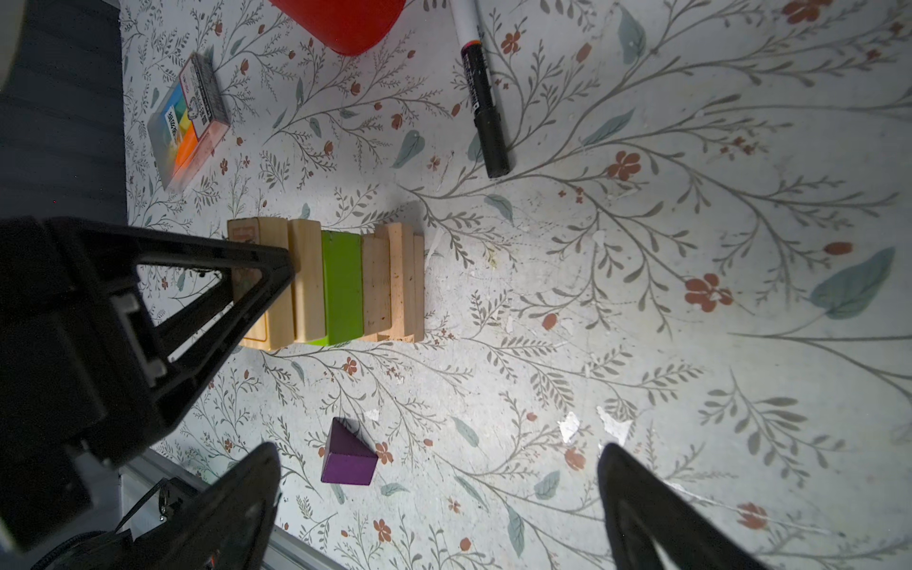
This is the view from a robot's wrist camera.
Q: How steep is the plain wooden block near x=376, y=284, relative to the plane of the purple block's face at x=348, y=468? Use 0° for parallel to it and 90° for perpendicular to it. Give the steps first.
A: Ends: upper x=374, y=234; lower x=378, y=334
Axis, lower to upper (right, down, forward): [-0.03, -1.00, -0.06]
Other normal: [0.31, 0.30, -0.90]
Result: 15 deg
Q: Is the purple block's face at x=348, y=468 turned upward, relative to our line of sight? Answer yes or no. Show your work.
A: Normal (right, down, forward): [0.31, 0.30, -0.90]
Result: no
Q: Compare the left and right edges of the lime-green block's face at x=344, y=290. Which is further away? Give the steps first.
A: Normal (right, down, forward): [0.90, 0.00, -0.45]
Result: right
